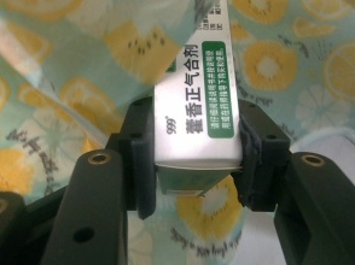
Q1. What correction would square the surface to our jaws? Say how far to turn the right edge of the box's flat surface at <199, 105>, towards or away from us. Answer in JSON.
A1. {"turn": "towards", "degrees": 1}

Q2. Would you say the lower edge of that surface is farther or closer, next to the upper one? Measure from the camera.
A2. Closer.

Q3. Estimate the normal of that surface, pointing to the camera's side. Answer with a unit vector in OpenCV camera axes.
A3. [0.04, -0.32, -0.95]

